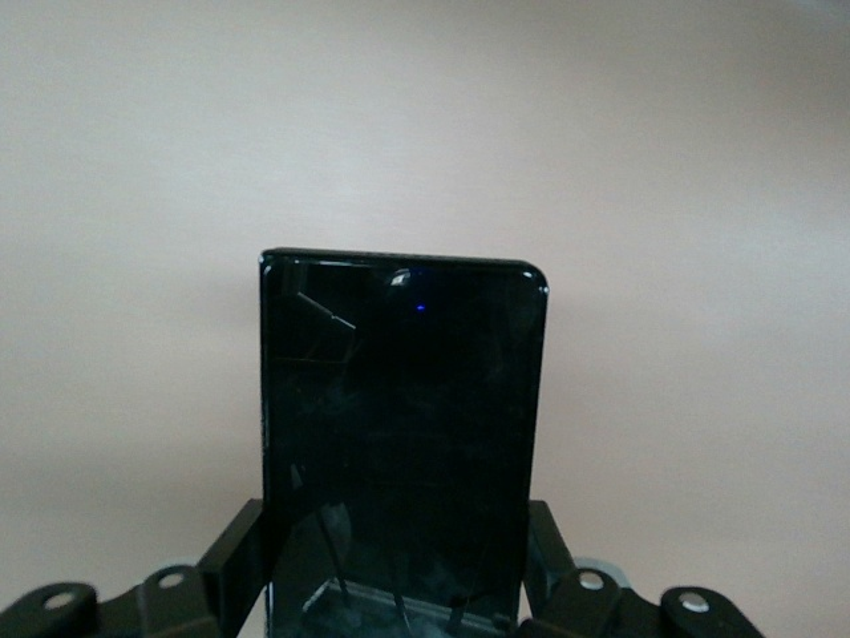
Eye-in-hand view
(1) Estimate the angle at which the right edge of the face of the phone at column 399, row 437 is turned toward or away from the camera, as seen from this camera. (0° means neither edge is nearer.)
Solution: 5 deg toward
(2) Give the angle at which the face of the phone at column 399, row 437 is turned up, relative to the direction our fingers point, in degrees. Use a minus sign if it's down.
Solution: -3
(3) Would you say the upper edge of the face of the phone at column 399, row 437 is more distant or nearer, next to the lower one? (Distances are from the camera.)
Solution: Nearer
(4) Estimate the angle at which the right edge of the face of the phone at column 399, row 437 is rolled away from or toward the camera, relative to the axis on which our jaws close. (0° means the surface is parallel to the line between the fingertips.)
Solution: 1 deg toward
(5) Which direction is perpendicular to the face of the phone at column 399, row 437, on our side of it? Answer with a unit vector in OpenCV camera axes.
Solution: (-0.03, 0.14, -0.99)
